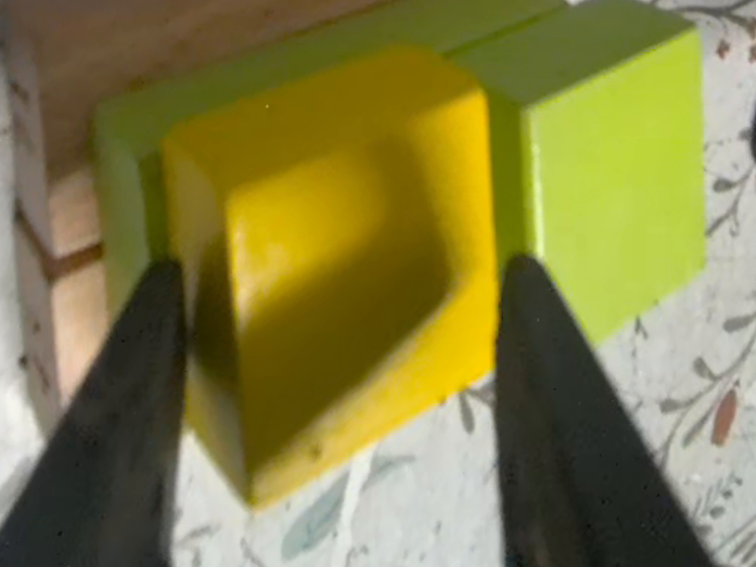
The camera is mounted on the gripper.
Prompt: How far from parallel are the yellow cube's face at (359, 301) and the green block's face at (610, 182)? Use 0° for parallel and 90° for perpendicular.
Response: 2°

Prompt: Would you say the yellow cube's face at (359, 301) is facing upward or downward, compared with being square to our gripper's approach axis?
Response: up

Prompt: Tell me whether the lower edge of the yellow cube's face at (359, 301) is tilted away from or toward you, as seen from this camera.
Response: away

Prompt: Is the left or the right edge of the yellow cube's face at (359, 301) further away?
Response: right

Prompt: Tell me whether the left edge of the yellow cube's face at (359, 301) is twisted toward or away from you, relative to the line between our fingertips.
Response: toward

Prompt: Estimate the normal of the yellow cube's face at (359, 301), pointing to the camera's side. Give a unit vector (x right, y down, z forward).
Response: [0.58, 0.40, -0.71]

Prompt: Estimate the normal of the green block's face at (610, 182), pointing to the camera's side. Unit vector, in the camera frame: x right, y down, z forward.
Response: [0.60, 0.39, -0.70]

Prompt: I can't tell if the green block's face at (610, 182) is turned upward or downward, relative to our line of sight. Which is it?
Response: down

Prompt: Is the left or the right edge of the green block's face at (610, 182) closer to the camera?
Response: left

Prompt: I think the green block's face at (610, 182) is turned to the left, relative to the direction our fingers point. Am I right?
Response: no

